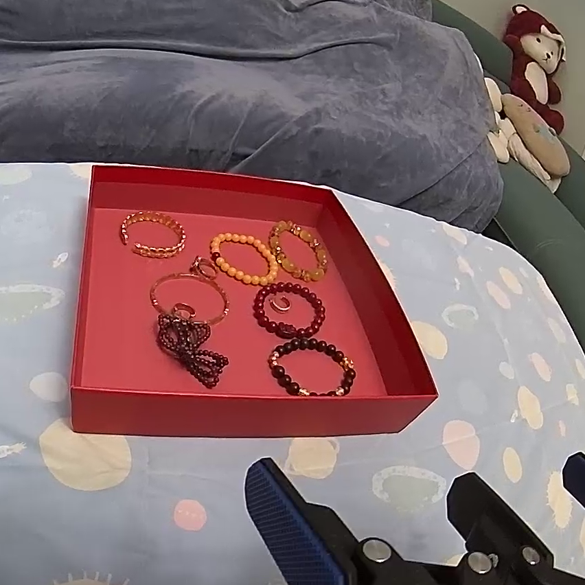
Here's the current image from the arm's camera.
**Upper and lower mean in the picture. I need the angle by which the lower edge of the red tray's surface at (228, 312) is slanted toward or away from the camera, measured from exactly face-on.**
toward the camera by 43°

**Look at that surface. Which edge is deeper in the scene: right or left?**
the right edge

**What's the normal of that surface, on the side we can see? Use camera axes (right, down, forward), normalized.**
(0.34, -0.70, -0.63)

